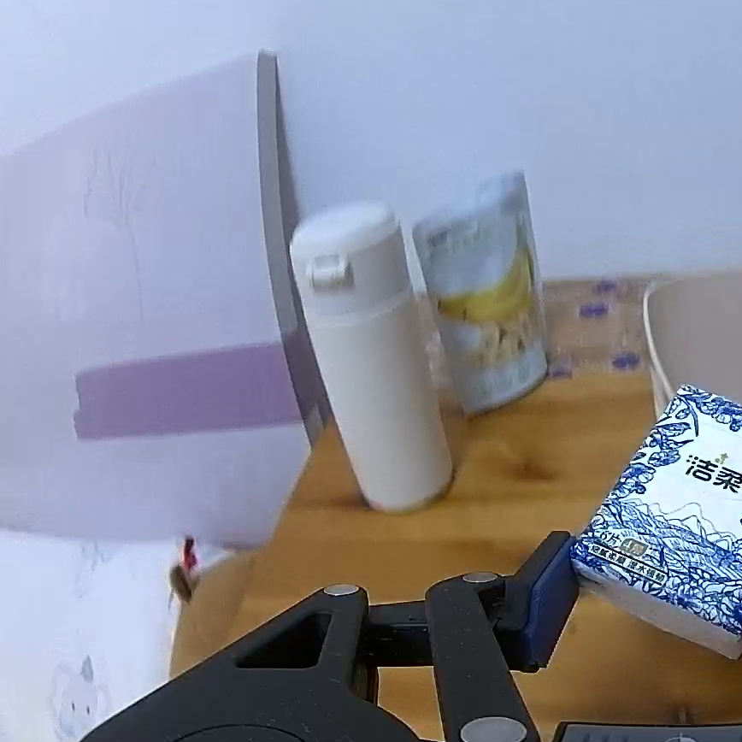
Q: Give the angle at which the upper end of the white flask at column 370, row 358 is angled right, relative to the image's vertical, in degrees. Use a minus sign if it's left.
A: -14
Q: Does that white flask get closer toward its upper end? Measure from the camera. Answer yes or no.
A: Yes
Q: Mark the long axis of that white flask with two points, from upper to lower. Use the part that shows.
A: column 339, row 206 and column 413, row 508
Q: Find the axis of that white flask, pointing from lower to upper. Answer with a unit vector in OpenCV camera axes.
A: (-0.23, -0.85, -0.47)
